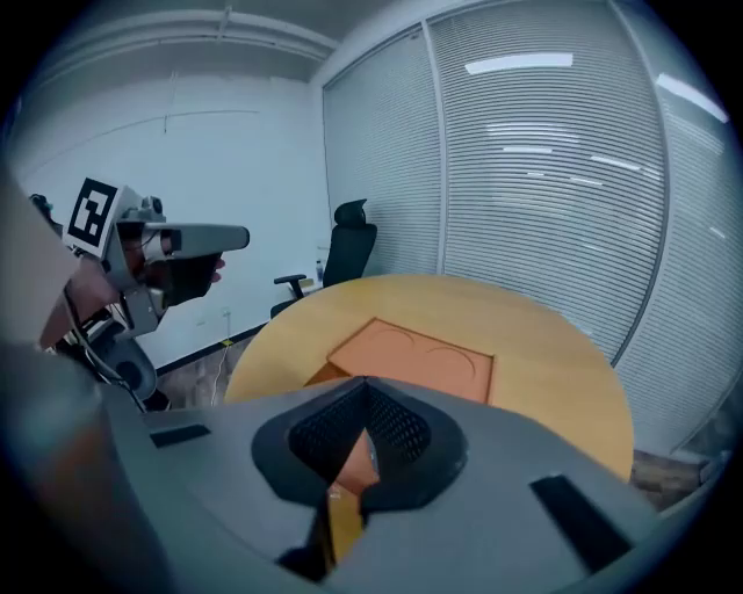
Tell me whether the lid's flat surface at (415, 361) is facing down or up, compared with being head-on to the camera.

up

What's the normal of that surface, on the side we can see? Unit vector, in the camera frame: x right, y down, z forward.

[-0.04, -0.89, -0.46]

